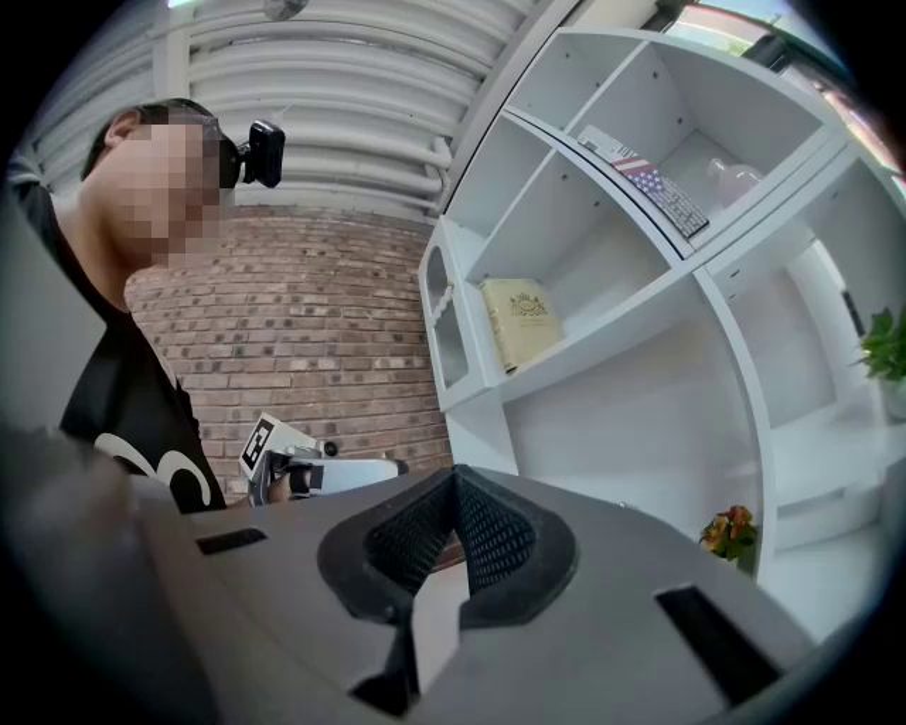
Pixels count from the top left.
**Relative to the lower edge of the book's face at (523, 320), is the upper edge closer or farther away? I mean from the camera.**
Farther away.

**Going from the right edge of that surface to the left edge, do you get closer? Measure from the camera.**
Yes.

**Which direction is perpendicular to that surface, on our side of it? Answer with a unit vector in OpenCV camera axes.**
(0.12, -0.36, -0.93)

